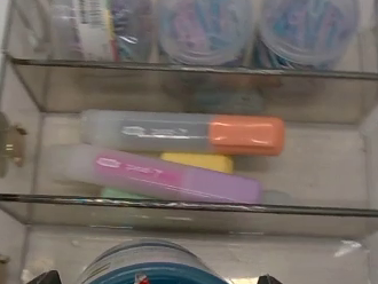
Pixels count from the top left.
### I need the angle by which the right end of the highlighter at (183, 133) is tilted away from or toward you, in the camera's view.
Toward by 7 degrees.

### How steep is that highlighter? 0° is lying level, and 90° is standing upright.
5 degrees.

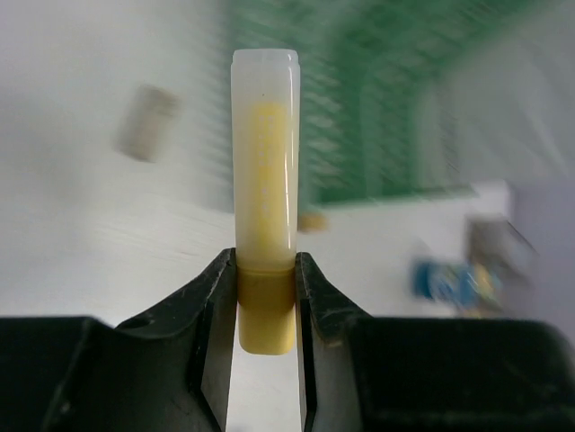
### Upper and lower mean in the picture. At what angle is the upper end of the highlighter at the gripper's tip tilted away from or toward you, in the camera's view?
Toward by 6 degrees.

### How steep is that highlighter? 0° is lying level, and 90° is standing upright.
9 degrees.

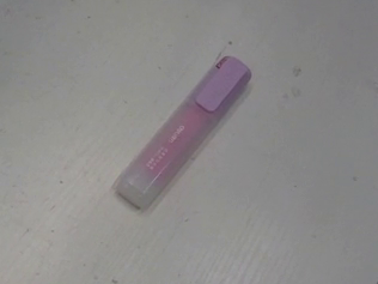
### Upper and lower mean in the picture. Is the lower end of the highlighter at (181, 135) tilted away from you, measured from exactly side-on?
No.

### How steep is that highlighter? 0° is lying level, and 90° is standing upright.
6 degrees.

